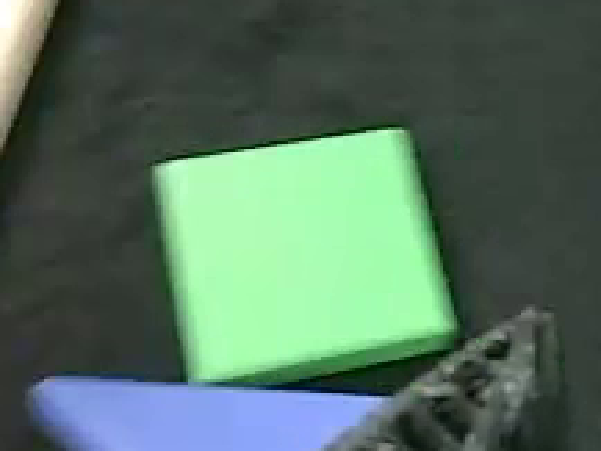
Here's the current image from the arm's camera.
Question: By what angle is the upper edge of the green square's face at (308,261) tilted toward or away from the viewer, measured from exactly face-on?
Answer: away by 26 degrees

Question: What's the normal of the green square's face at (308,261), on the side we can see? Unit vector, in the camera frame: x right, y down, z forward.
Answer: (-0.02, -0.47, -0.88)

